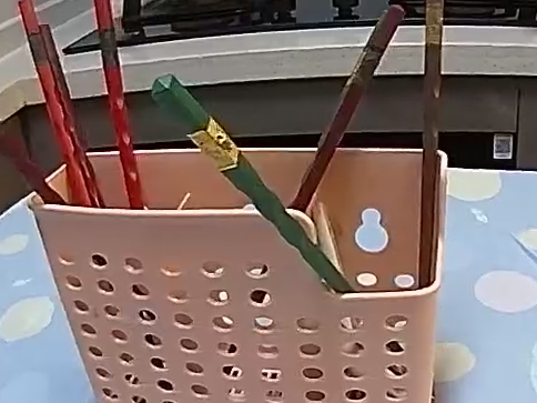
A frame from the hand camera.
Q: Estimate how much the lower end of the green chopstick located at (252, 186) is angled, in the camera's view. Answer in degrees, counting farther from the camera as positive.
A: 46
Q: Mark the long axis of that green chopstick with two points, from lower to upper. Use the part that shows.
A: (347, 295) and (157, 77)
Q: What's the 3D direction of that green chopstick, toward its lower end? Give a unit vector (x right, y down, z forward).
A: x=0.46, y=0.53, z=0.71
